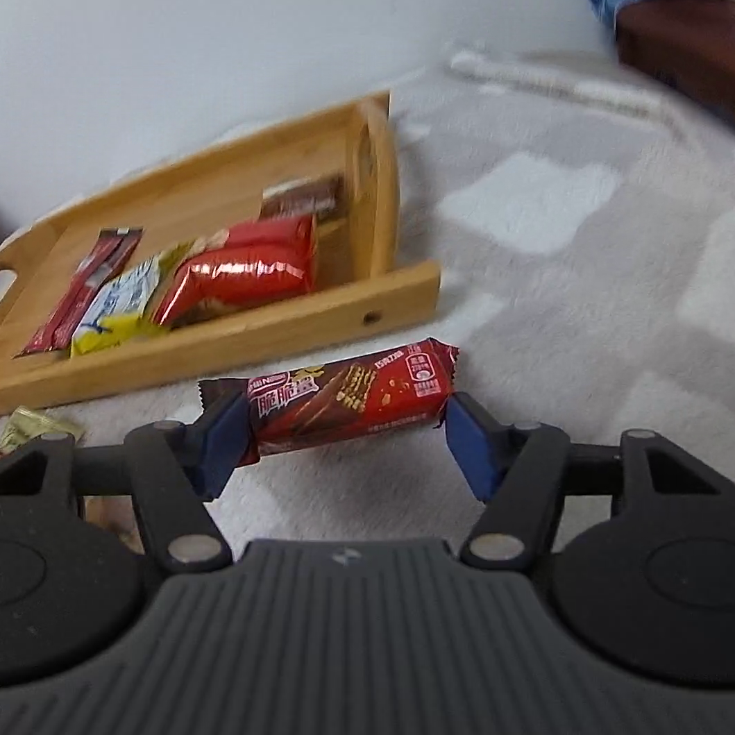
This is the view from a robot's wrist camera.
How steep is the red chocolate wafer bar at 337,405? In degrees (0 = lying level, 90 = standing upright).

10 degrees.

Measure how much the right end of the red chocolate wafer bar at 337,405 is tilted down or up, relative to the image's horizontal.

13 degrees up.

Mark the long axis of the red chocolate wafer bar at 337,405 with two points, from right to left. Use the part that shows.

464,373 and 209,432

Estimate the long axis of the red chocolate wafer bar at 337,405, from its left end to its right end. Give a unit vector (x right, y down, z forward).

x=0.97, y=-0.23, z=0.09

